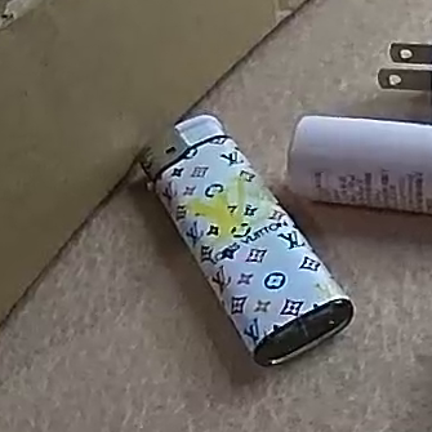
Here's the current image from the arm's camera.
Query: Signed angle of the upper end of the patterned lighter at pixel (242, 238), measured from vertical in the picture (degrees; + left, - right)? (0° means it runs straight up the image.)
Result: 33
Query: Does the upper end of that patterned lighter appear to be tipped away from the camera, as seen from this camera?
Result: Yes
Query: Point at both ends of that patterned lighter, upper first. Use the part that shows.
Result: (172, 127) and (314, 349)
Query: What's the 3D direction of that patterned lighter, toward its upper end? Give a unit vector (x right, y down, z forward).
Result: [-0.35, -0.56, 0.75]
